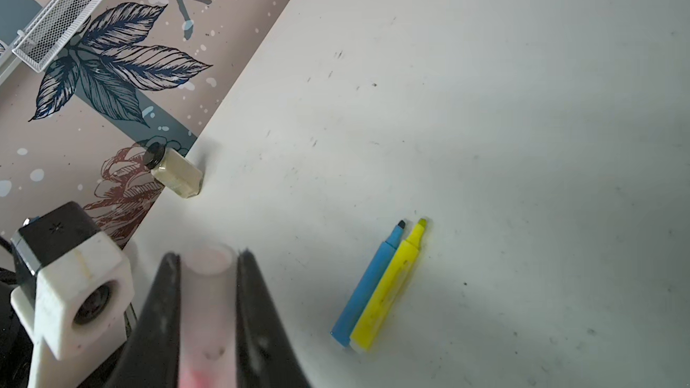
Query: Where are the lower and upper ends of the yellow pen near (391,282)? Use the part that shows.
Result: (355,350) and (426,219)
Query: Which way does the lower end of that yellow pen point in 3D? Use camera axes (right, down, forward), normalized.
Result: (-0.54, 0.83, -0.15)
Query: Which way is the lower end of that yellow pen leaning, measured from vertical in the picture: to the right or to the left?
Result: to the left
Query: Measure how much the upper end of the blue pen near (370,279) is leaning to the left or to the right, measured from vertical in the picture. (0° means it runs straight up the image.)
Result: 30° to the right
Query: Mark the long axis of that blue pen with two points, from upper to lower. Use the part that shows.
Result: (404,221) and (335,339)
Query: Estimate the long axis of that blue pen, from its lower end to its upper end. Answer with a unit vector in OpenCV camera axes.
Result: (0.56, -0.82, 0.15)
